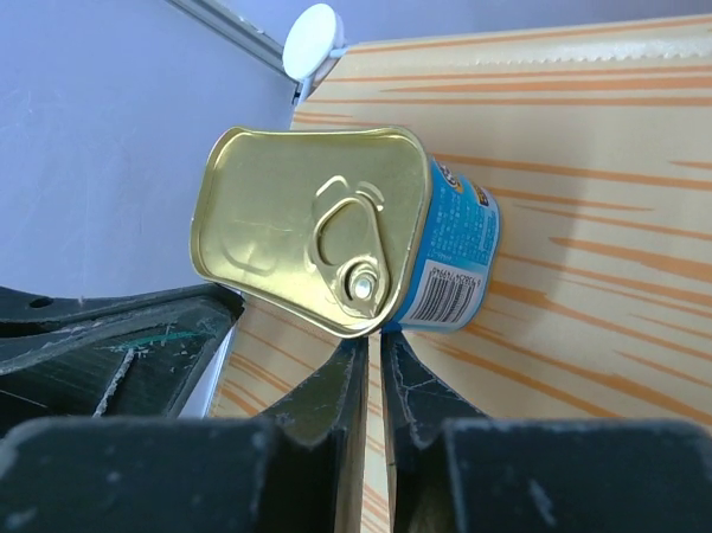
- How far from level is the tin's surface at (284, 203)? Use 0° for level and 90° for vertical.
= 2°
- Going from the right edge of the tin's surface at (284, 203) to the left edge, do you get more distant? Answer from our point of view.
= Yes
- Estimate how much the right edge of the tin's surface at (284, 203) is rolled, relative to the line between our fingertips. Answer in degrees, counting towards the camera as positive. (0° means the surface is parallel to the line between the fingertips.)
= 38
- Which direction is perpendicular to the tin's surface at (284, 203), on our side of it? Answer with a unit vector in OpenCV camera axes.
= (-0.65, -0.15, -0.75)
